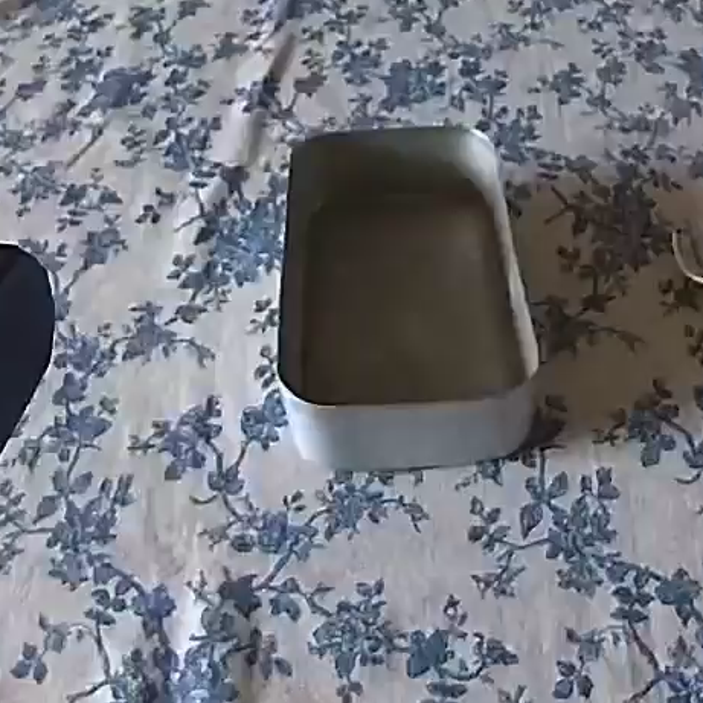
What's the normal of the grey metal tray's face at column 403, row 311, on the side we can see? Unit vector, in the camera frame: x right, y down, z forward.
[-0.07, -0.64, -0.77]
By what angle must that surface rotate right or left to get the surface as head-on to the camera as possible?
turn it right by 3°
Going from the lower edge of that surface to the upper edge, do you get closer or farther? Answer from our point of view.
farther
